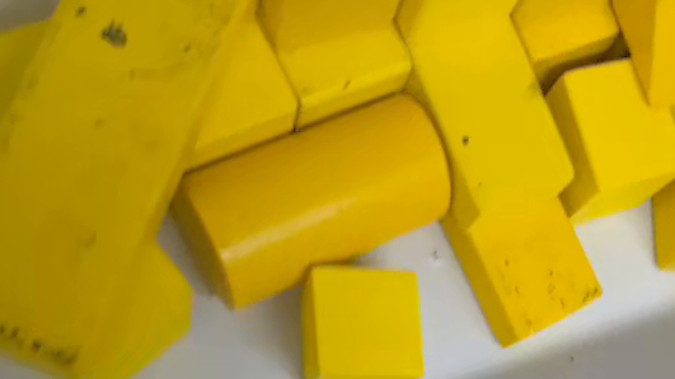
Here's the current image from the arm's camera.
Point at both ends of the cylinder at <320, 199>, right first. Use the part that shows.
<440, 139> and <198, 261>
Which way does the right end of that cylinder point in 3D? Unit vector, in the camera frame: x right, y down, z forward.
x=0.85, y=-0.41, z=0.32
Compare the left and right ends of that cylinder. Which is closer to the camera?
The left end
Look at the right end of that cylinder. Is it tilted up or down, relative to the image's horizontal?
Up
